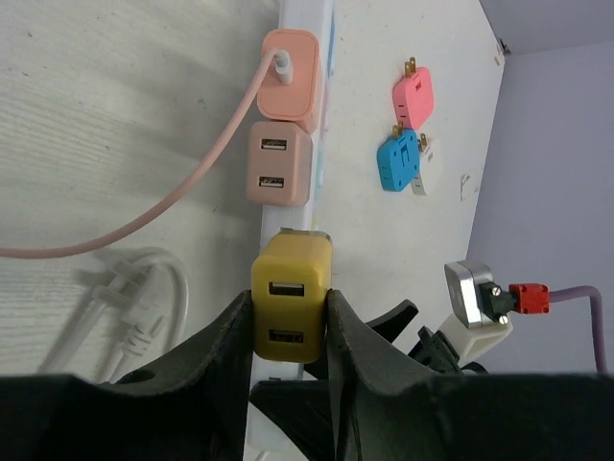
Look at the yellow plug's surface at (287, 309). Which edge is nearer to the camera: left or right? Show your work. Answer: Normal (right, down, forward): x=-0.16, y=0.16, z=-0.97
Result: right
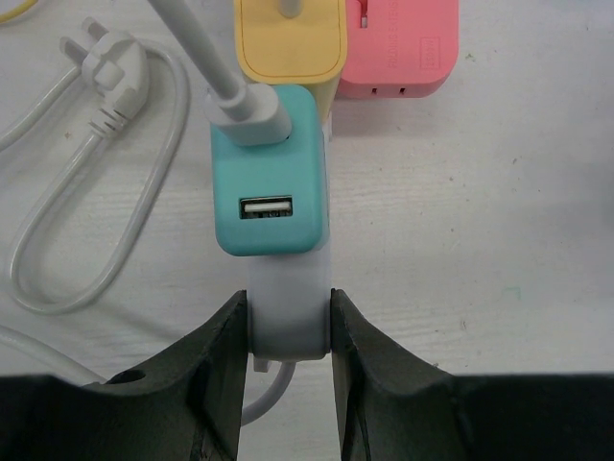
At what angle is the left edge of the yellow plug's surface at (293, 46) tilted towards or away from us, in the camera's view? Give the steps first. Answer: Normal (right, down, forward): x=-0.04, y=-0.04, z=-1.00
Result: 5 deg away
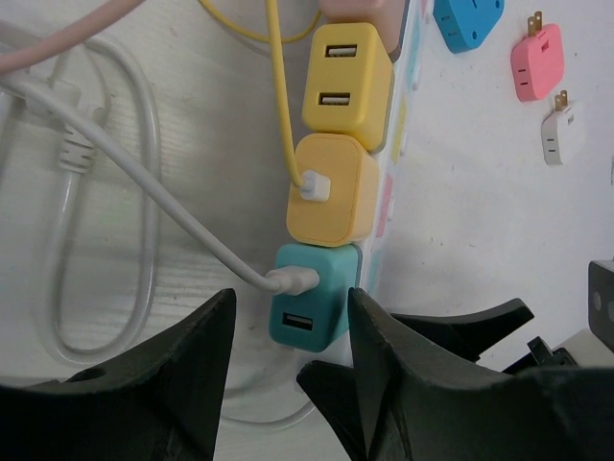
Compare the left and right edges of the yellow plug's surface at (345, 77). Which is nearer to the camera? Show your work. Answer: Normal (right, down, forward): x=-0.38, y=-0.03, z=-0.92
Result: right
